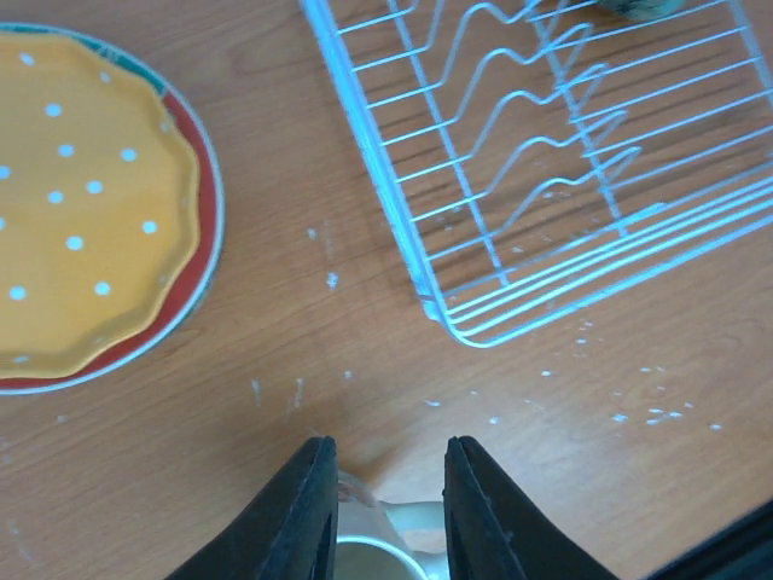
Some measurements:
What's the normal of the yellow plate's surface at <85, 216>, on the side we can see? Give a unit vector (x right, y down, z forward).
[0.17, -0.07, -0.98]
